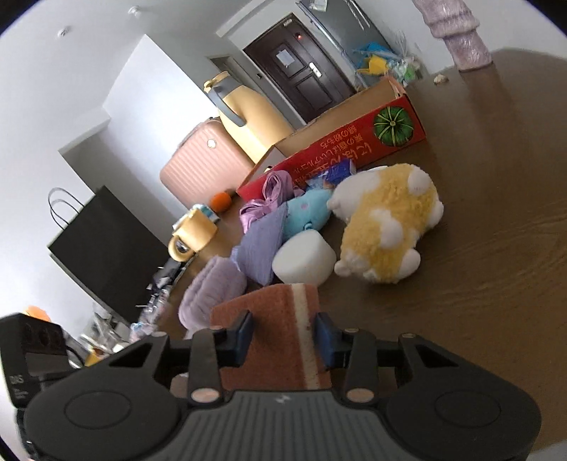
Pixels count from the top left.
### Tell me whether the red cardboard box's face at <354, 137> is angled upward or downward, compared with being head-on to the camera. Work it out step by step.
Normal (right, down, forward): [-0.26, 0.66, -0.70]
Result: down

